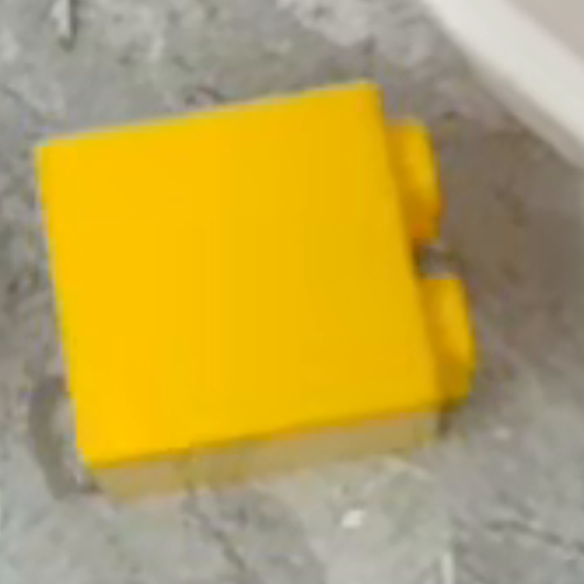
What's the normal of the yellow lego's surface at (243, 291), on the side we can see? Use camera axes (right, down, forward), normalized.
x=-0.05, y=-0.17, z=-0.98
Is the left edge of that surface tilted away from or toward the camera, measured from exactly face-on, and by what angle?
Away by 4°.
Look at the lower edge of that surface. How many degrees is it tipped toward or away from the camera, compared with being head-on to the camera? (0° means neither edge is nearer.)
Toward by 10°.
